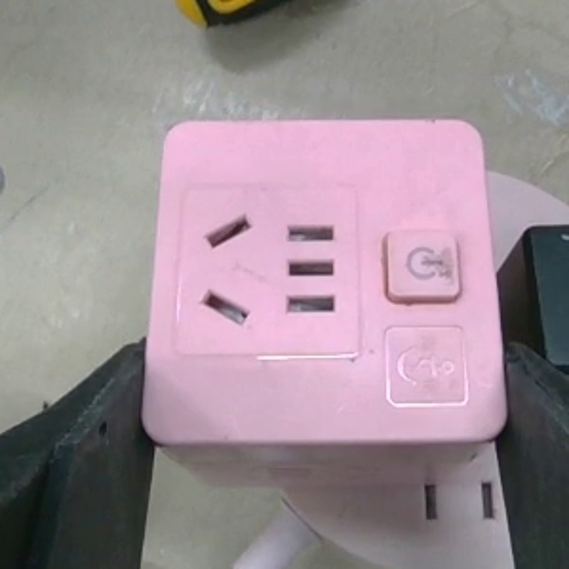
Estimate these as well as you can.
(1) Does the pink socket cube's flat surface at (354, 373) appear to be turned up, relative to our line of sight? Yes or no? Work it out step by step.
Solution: Normal (right, down, forward): (-0.07, -0.34, -0.94)
Result: Yes.
